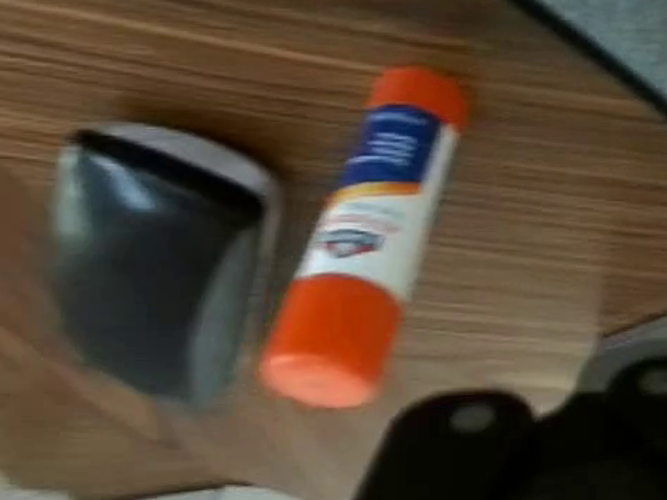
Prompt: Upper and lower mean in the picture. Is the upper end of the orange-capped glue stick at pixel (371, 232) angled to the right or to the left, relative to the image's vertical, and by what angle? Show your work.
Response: Ends: upper (431, 71); lower (307, 404)
Result: 21° to the right

